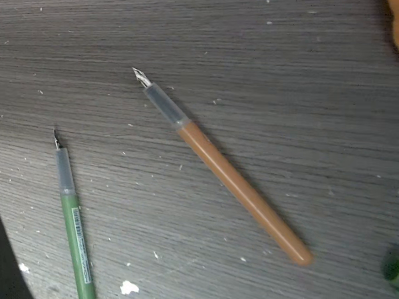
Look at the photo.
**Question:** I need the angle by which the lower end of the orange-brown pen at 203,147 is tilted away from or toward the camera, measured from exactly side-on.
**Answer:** away by 5°

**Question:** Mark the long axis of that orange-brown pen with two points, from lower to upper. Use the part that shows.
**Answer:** 308,264 and 132,68

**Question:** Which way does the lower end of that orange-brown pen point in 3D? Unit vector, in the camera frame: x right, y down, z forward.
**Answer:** [0.61, 0.79, 0.08]

